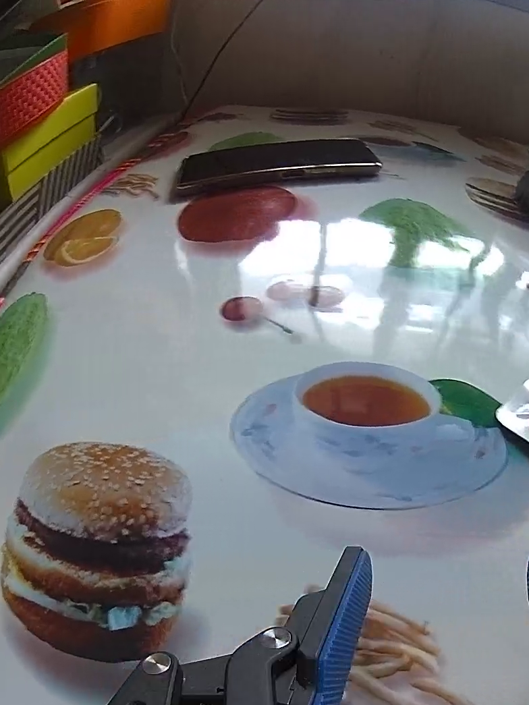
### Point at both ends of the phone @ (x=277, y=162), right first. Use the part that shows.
(x=382, y=156) and (x=173, y=180)

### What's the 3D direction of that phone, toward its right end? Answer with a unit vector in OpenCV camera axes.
x=0.98, y=-0.19, z=0.04

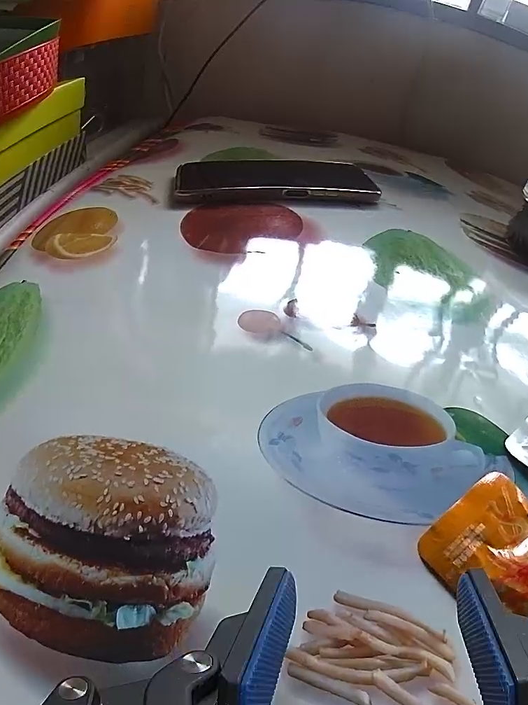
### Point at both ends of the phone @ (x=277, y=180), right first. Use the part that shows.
(x=381, y=188) and (x=174, y=183)

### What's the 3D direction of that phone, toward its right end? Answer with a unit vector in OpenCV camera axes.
x=0.99, y=-0.05, z=0.11

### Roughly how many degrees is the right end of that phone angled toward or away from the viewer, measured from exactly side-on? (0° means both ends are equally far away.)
away by 8 degrees

